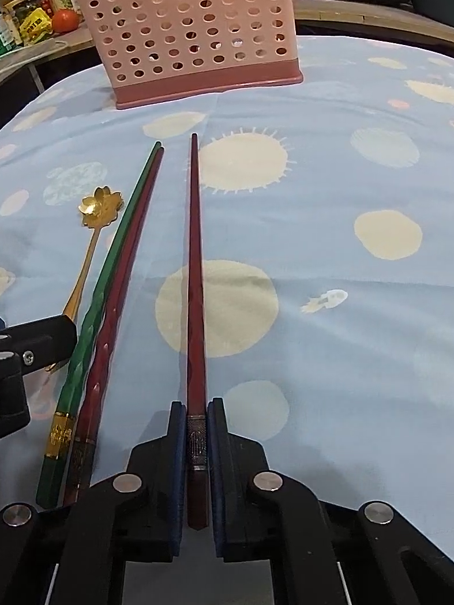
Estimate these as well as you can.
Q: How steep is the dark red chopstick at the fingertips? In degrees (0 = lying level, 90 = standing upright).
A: 2°
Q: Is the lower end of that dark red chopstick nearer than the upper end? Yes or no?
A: yes
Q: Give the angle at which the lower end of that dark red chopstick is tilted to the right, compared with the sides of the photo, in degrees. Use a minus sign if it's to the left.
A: 1
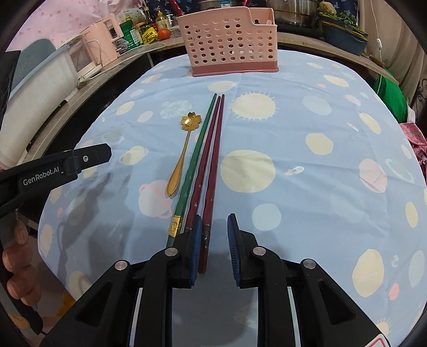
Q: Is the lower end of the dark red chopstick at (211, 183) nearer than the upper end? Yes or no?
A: yes
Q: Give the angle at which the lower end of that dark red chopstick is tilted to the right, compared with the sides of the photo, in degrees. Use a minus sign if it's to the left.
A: -7
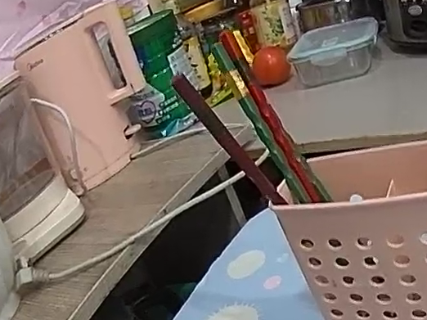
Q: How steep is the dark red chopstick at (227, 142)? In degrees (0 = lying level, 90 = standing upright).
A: 71°
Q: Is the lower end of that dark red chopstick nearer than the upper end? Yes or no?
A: no
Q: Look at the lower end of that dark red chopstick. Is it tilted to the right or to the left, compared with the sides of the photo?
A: right
